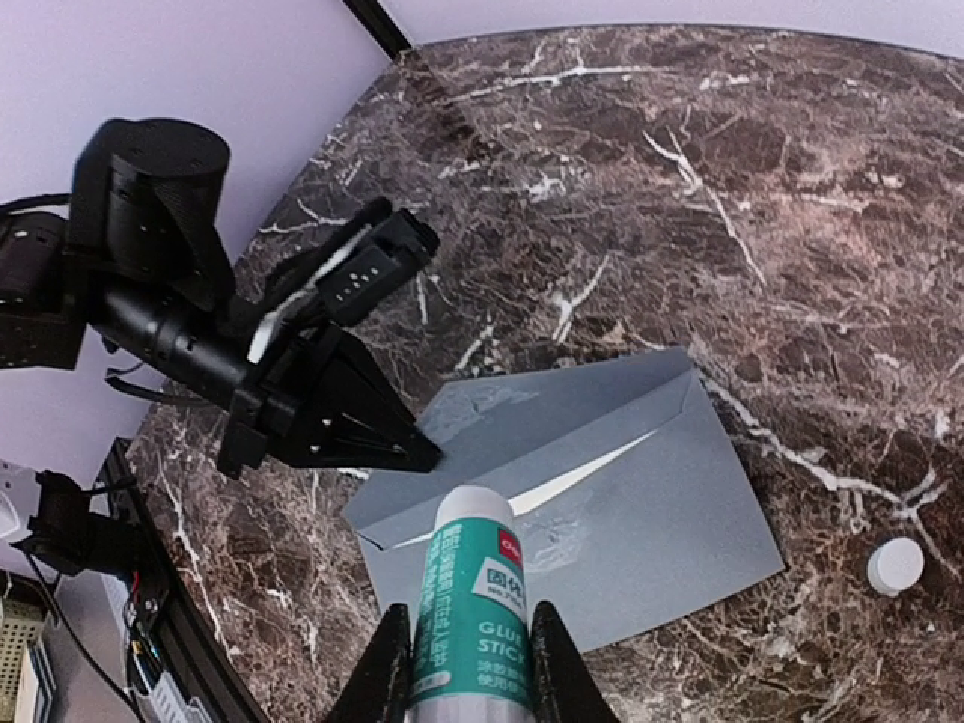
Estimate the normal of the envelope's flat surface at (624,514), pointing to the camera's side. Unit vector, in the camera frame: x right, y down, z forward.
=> (-0.41, -0.27, -0.87)
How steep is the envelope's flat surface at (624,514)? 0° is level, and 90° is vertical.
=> 11 degrees
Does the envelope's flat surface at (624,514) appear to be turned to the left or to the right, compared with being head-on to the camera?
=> to the left
